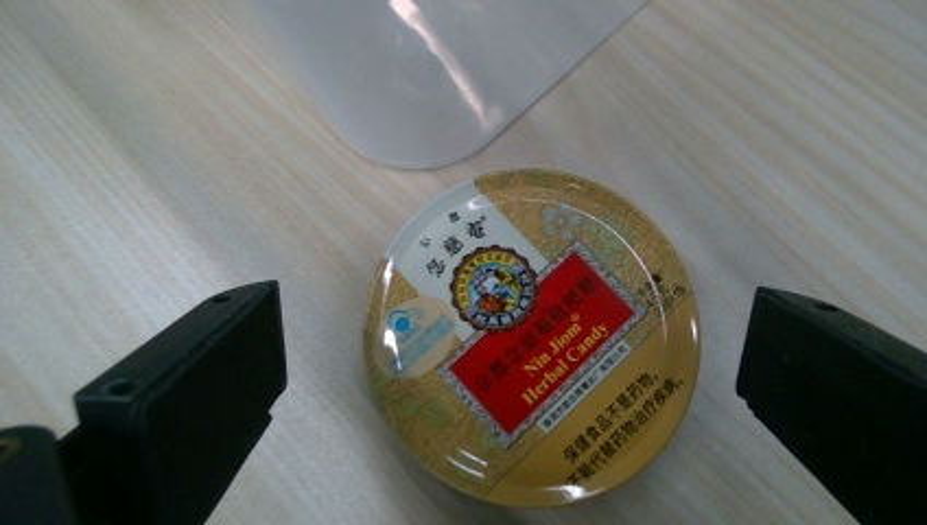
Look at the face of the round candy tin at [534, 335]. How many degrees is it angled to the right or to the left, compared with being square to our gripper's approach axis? to the left by 2°
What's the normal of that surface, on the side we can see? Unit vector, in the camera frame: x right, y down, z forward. [-0.02, -0.17, -0.99]
